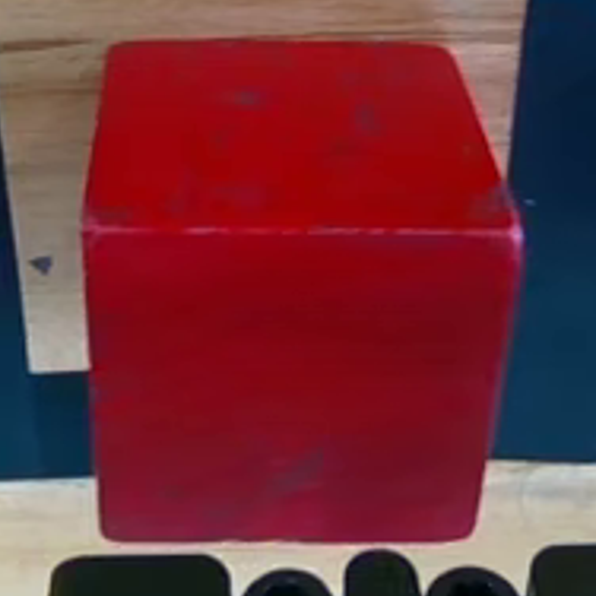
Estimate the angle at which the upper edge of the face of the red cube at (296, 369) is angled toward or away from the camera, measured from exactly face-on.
38° toward the camera.
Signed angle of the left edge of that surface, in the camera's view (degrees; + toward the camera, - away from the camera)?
4
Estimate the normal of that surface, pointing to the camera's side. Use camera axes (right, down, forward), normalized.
[0.06, 0.57, -0.82]
